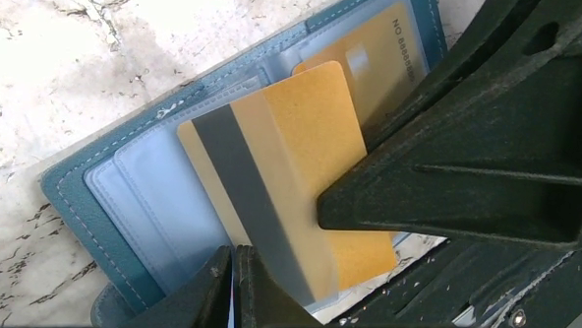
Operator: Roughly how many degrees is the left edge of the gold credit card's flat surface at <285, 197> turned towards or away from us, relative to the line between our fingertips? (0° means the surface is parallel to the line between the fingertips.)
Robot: 10° towards
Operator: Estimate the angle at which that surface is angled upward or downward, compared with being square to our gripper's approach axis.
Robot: 31° up
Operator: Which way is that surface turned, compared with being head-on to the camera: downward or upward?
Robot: down
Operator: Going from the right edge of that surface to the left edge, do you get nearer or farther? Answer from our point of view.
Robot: nearer
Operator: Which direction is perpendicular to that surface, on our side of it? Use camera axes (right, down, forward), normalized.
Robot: [0.27, 0.25, -0.93]
